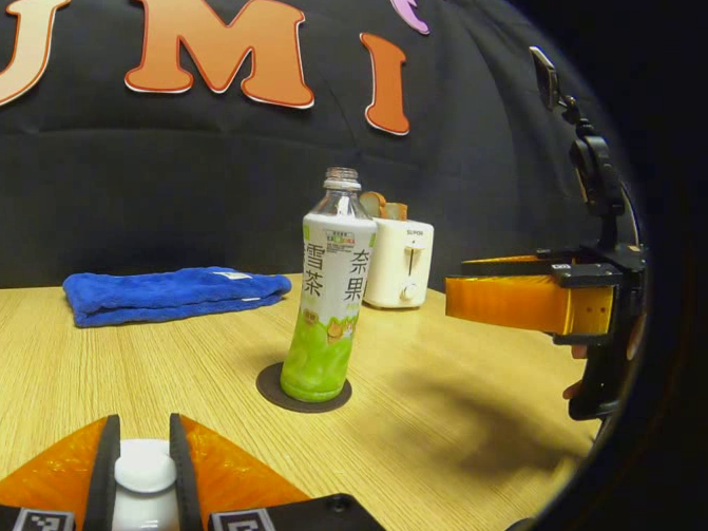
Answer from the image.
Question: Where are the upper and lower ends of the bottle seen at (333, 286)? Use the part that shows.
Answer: (345, 168) and (302, 401)

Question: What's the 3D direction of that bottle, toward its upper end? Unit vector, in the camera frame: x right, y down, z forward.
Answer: x=0.16, y=-0.97, z=-0.18

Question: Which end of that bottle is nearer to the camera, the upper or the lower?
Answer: Upper

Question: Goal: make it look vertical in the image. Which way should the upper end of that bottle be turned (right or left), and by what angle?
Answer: Turn it left by 10°

